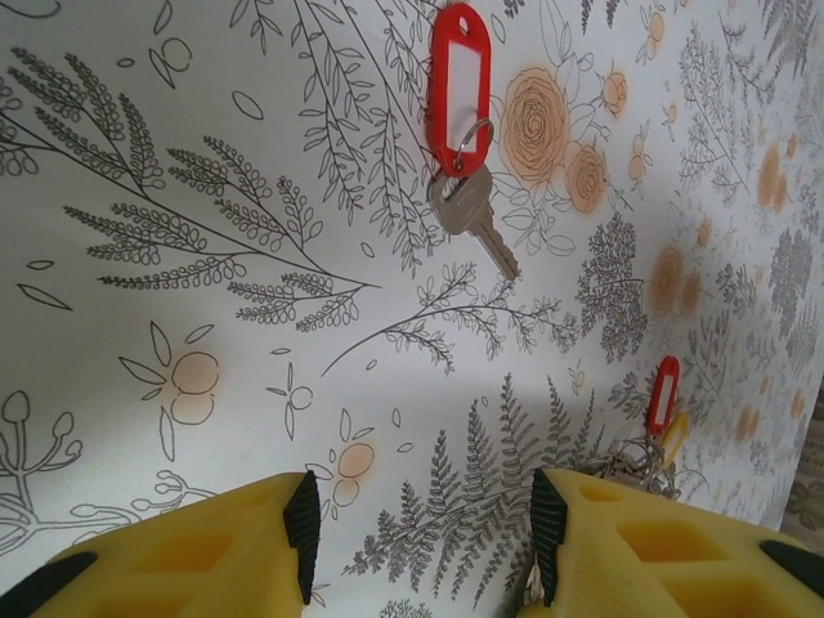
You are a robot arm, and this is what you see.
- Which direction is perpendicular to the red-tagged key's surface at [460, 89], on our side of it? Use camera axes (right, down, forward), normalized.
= x=0.63, y=0.14, z=-0.77
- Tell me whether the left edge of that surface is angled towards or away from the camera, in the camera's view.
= towards
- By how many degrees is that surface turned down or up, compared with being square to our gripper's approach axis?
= up by 15 degrees
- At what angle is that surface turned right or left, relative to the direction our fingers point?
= right by 41 degrees
